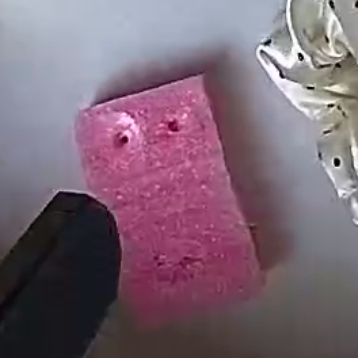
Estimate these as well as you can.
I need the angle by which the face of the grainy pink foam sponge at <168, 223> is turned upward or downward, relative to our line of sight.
14 degrees downward
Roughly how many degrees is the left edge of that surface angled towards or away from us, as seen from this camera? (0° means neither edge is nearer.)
5 degrees away from us
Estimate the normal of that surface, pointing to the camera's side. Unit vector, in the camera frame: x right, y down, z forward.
(-0.08, 0.19, -0.98)
